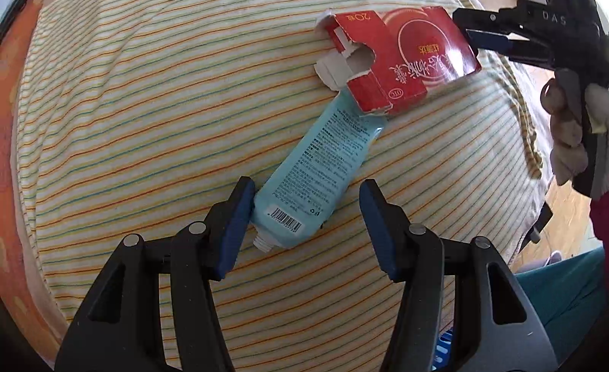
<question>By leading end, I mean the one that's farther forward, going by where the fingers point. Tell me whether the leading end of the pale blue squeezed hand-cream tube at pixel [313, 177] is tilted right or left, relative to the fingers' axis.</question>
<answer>Right.</answer>
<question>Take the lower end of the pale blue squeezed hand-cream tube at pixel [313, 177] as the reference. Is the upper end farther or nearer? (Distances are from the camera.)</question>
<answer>Farther.</answer>
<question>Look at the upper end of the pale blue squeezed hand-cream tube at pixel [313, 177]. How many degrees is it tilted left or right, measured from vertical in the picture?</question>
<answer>35° right.</answer>
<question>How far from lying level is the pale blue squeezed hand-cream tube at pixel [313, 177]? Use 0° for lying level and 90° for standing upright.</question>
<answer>3°.</answer>
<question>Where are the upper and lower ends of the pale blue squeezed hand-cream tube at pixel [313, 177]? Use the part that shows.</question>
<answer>[363, 102] and [261, 250]</answer>
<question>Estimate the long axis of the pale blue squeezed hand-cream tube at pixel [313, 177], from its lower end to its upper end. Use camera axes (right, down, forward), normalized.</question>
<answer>[0.56, -0.80, 0.22]</answer>
